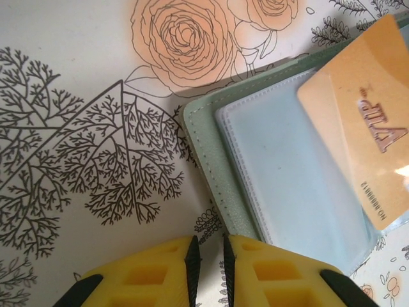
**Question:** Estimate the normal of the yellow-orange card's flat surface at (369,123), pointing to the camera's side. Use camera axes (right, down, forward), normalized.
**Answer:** [0.24, 0.16, -0.96]

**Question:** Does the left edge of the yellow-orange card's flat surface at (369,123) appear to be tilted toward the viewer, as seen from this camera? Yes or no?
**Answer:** yes

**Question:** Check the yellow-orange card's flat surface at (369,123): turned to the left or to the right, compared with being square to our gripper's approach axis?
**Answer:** to the right

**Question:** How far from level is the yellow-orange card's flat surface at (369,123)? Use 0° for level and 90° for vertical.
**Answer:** 10°

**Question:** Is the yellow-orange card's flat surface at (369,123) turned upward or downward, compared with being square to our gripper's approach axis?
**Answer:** upward

